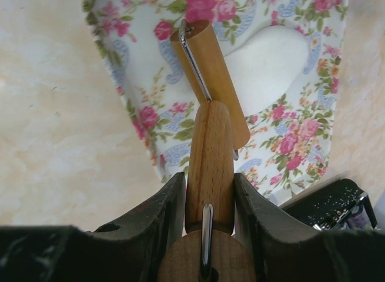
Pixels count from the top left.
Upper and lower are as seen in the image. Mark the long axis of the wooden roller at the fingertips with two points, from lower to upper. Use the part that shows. (212, 234) and (209, 101)
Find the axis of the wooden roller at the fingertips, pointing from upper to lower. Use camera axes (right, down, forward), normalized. x=-0.03, y=0.72, z=-0.70
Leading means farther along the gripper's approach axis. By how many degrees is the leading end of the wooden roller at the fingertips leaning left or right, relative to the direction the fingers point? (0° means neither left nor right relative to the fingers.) Left by 2°.
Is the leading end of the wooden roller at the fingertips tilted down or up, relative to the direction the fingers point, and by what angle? Down by 4°.
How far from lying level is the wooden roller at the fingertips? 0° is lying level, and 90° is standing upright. 61°.
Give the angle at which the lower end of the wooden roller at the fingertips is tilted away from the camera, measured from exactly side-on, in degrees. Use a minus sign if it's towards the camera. -41
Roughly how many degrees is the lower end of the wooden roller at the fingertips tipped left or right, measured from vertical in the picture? Right by 1°.
